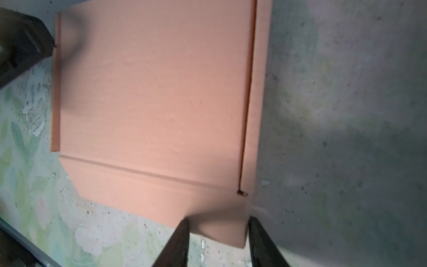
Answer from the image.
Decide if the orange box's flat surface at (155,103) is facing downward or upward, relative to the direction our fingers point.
Up.

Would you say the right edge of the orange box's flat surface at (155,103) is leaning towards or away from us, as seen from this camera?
Towards.

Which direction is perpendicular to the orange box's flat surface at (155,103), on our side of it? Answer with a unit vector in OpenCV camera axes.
[-0.36, 0.05, -0.93]

